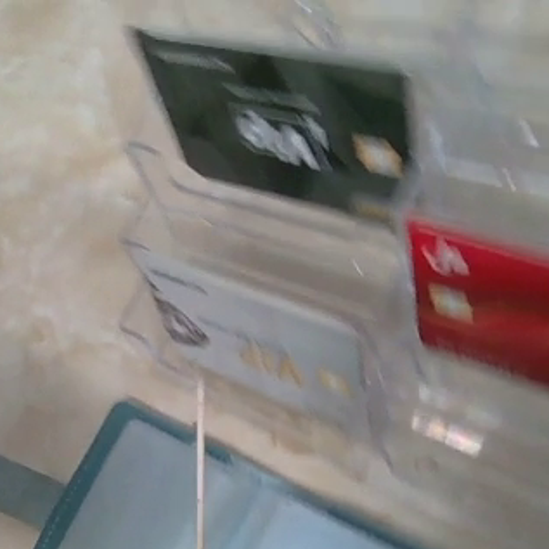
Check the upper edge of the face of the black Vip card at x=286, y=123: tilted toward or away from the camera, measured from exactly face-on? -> toward the camera
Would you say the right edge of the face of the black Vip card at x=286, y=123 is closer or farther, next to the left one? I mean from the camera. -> closer
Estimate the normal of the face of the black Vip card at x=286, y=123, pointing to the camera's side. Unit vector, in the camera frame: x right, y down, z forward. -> x=-0.55, y=0.67, z=-0.50
